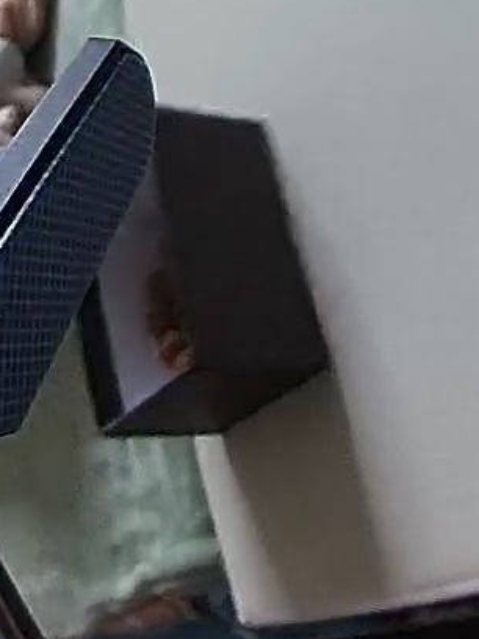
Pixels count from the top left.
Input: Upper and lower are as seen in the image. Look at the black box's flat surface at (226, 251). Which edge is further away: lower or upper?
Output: Upper.
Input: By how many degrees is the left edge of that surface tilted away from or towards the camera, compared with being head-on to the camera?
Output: 30° towards.
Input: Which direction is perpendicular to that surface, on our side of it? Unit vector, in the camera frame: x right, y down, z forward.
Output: (0.46, -0.38, -0.80)
